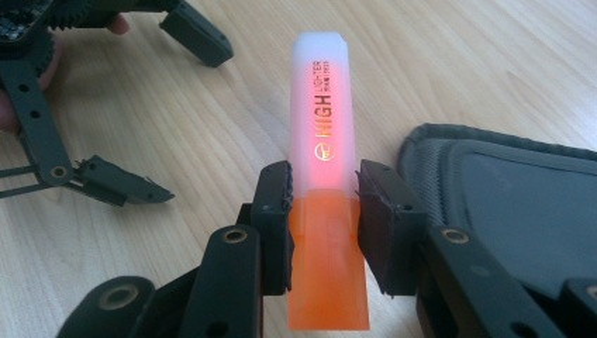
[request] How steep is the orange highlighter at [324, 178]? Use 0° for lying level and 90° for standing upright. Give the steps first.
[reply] Ends: lower [329, 329]; upper [318, 32]
Axis, upper to lower (right, down, forward): (0.00, 0.92, -0.40)
Up: (0.06, -0.39, -0.92)
Result: 1°
